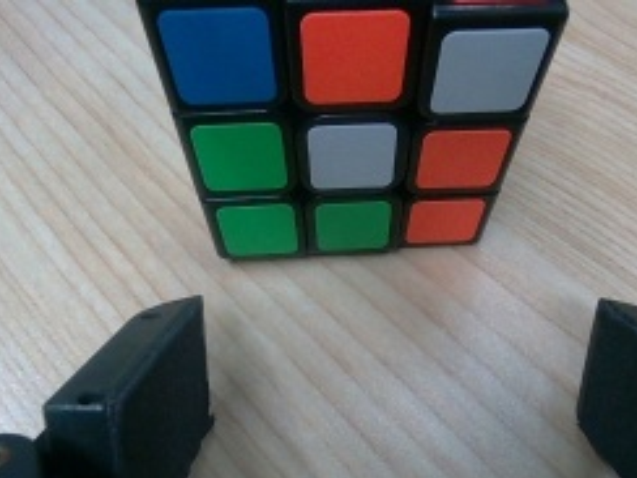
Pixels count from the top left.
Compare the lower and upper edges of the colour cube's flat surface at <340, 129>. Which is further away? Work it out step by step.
Normal (right, down, forward): [0.04, 0.79, -0.62]
Result: the lower edge

